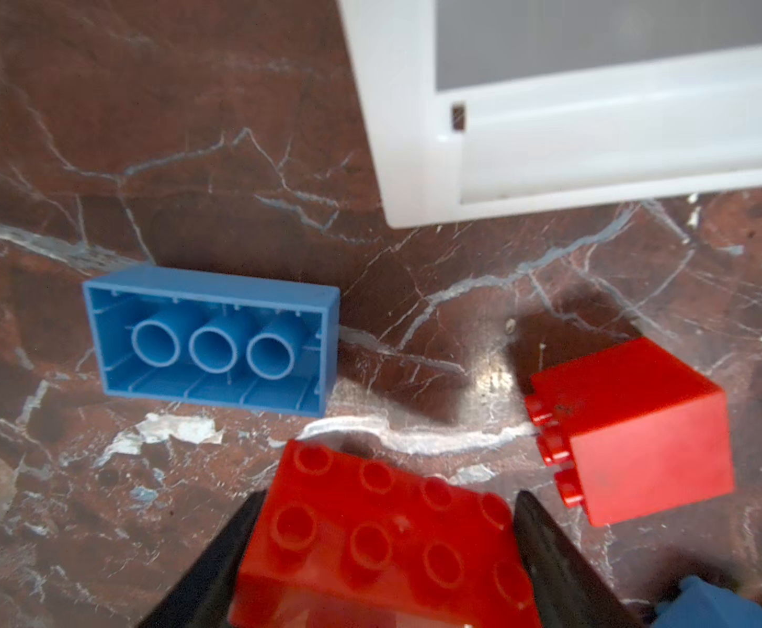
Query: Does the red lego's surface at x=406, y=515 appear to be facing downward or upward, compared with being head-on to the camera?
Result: upward
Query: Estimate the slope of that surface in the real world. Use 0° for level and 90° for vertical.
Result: 80°
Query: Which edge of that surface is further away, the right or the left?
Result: the right edge
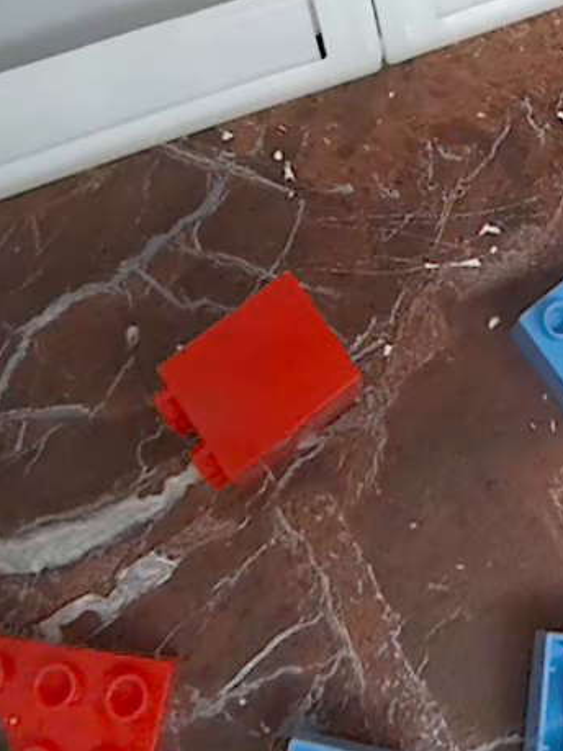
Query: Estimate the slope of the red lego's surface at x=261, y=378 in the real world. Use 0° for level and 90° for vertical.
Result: 0°
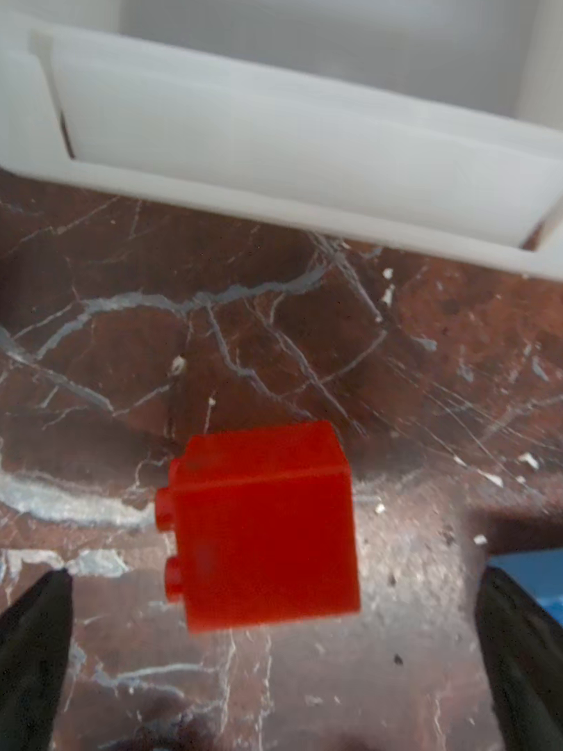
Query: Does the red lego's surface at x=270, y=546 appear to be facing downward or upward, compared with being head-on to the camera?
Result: downward
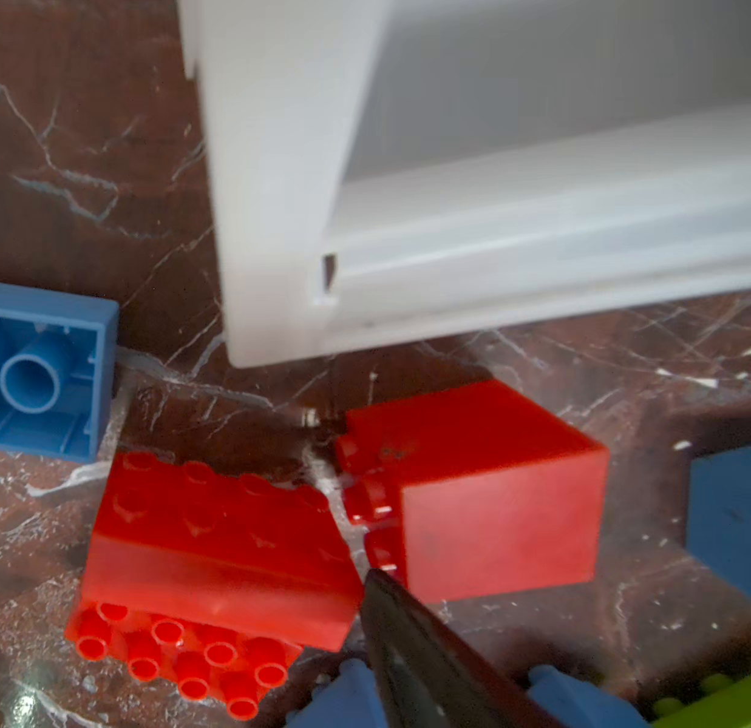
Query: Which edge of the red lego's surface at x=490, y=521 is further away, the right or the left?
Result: the right edge
